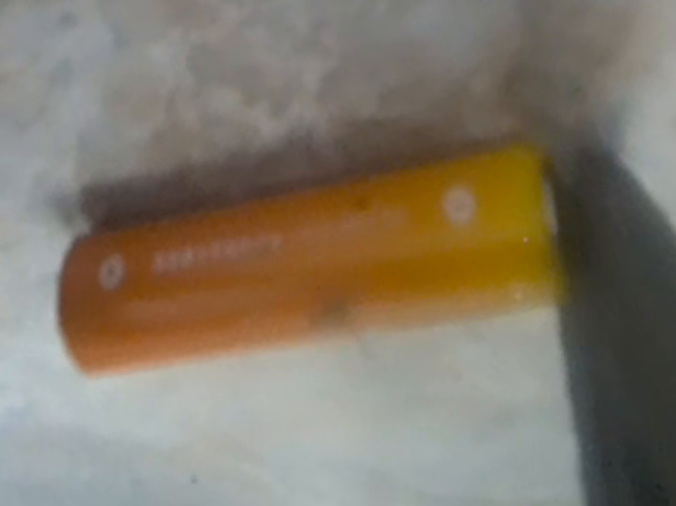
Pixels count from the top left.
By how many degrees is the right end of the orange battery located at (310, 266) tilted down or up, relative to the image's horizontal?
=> 12° up
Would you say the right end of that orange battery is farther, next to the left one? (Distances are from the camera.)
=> no
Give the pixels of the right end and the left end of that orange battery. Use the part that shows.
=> (554, 215) and (60, 319)
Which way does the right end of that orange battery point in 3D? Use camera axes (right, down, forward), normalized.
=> [0.94, -0.18, -0.29]
